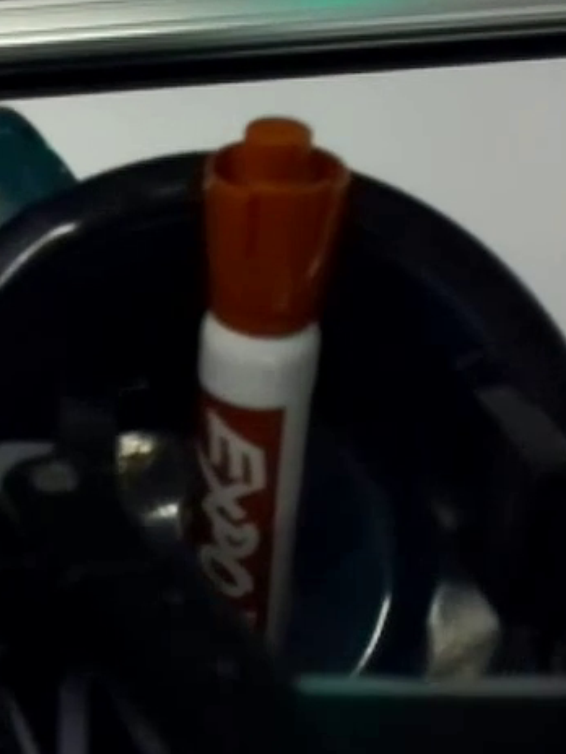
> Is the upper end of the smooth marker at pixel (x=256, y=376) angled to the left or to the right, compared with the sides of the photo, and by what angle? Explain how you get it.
Ends: upper (x=283, y=119); lower (x=230, y=639)
Result: Right by 6°.
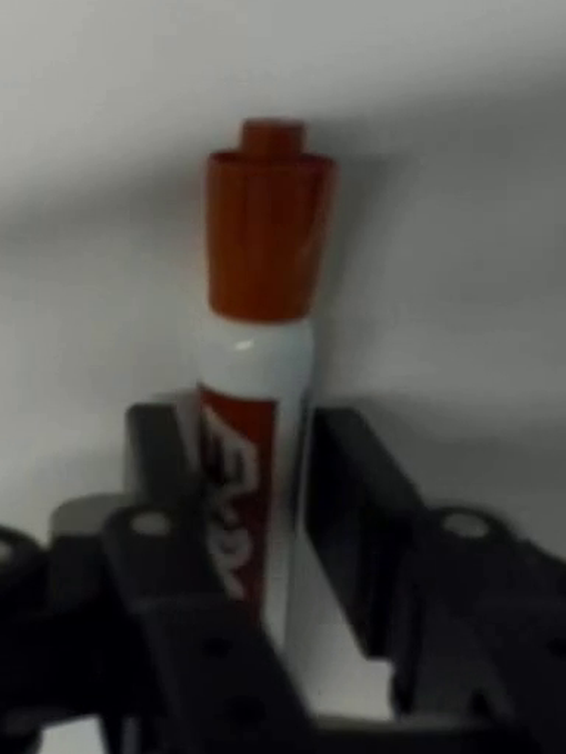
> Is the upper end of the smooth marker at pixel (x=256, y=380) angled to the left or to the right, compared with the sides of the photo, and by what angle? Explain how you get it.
Ends: upper (x=270, y=119); lower (x=242, y=642)
Result: Right by 3°.
